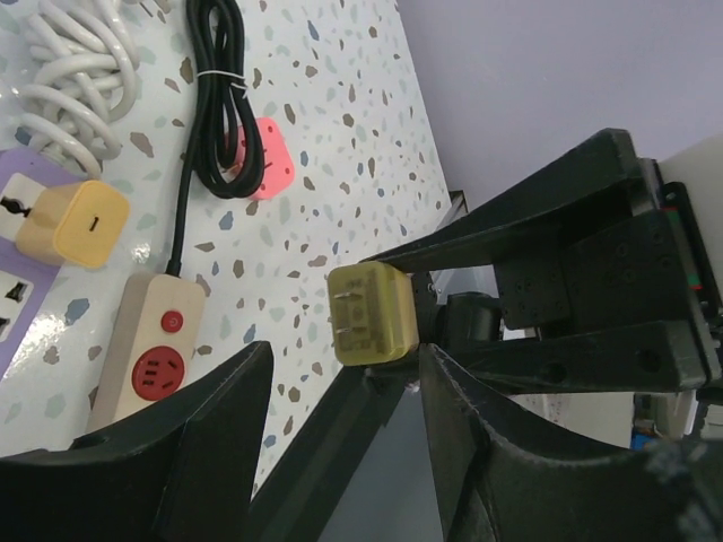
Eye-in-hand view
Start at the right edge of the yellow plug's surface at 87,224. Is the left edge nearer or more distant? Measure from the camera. nearer
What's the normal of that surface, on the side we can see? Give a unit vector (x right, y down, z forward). (0.82, 0.02, -0.57)
